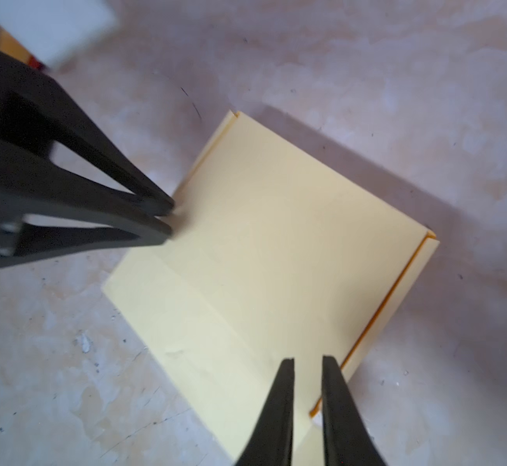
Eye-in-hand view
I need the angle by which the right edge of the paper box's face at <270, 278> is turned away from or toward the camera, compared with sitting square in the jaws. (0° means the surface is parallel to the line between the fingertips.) 16° toward the camera.
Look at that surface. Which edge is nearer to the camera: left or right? The right edge.
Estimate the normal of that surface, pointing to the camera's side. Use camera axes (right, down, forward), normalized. (-0.43, -0.22, -0.87)
